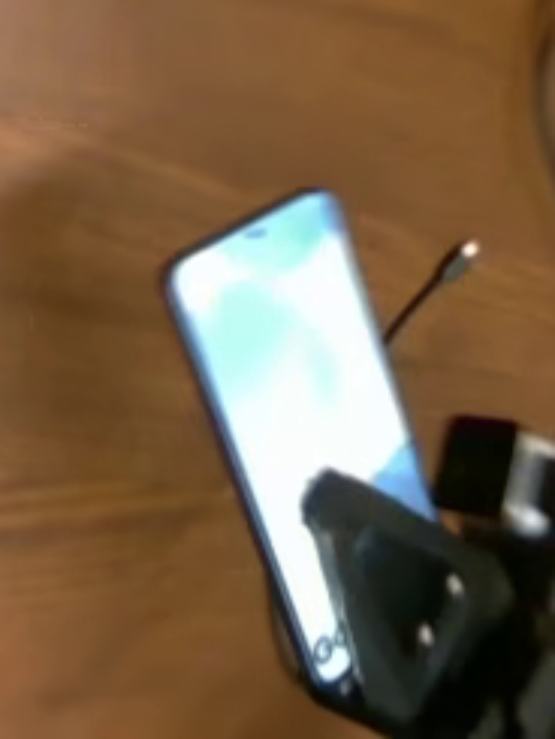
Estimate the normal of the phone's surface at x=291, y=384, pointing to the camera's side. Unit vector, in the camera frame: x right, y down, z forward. (0.61, 0.09, -0.78)
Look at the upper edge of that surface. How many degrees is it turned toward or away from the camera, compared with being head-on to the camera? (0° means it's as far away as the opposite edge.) 8 degrees toward the camera.
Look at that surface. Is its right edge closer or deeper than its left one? Deeper.
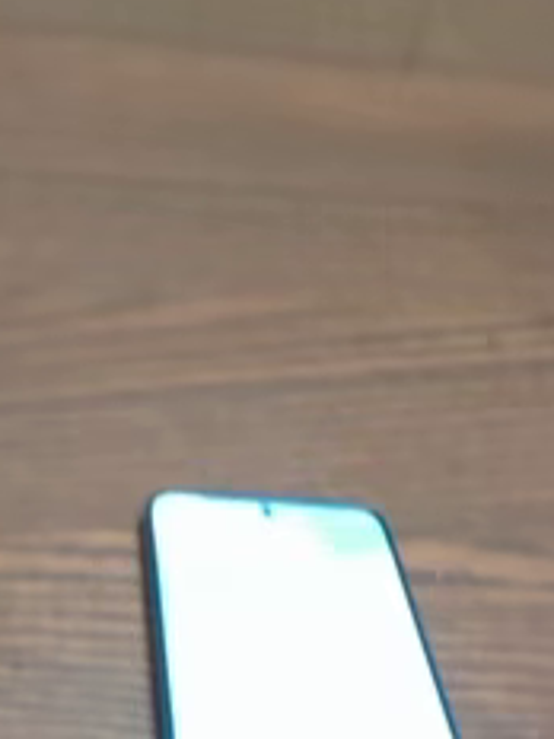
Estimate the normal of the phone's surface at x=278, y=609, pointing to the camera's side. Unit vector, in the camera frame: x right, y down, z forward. (0.23, -0.74, -0.63)
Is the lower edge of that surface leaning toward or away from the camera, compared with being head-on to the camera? Toward the camera.
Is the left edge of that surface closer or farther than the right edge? Closer.
